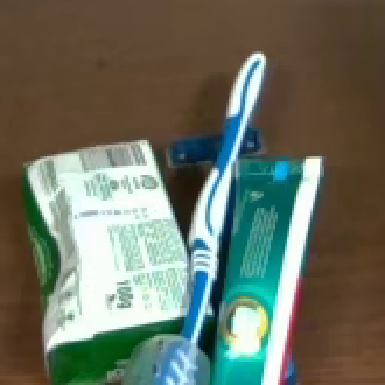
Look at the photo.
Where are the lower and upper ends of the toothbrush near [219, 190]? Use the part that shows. [183, 340] and [253, 52]
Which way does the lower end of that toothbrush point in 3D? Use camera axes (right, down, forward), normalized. x=-0.21, y=0.70, z=-0.68
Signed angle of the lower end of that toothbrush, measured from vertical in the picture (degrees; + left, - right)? 14
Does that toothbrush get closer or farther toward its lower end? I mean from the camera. Closer
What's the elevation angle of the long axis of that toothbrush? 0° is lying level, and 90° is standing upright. 2°
